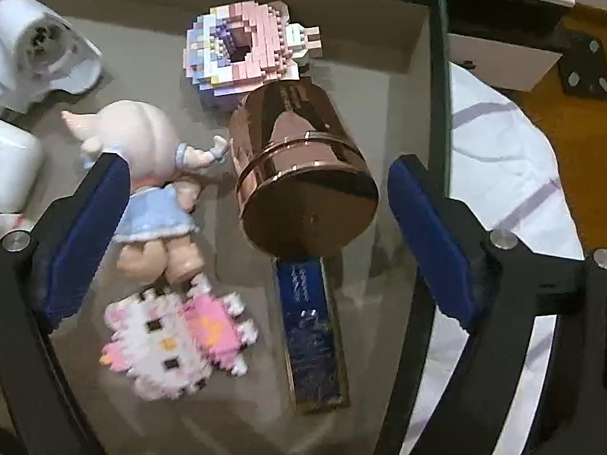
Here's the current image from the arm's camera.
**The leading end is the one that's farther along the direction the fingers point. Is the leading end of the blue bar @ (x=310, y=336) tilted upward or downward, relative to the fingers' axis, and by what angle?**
up by 44°

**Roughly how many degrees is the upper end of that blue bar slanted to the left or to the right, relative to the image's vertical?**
left by 10°

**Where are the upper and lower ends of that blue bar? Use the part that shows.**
(x=297, y=259) and (x=323, y=412)

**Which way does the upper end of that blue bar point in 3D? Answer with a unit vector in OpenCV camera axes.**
[-0.18, -0.98, 0.09]

